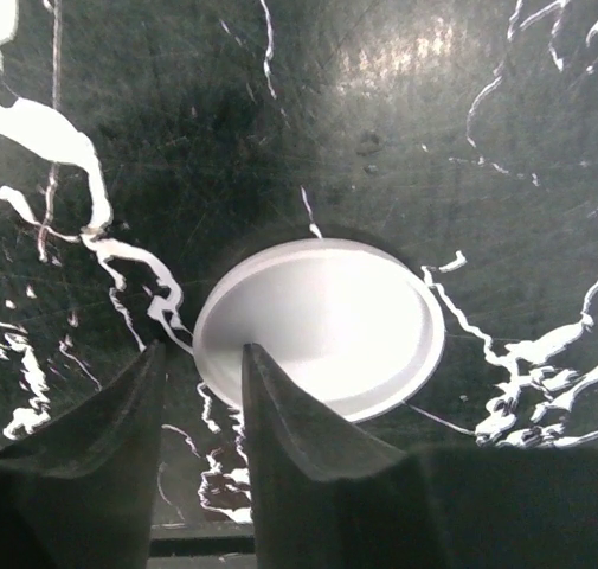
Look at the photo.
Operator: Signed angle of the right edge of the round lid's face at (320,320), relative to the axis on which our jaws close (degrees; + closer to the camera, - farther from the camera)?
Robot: 2
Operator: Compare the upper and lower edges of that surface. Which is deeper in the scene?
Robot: Lower
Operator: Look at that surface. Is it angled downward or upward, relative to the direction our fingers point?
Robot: Up
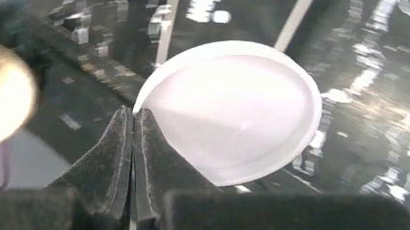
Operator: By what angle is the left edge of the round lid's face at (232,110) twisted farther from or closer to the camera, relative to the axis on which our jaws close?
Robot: 4 degrees farther
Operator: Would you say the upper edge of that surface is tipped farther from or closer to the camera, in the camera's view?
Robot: Closer
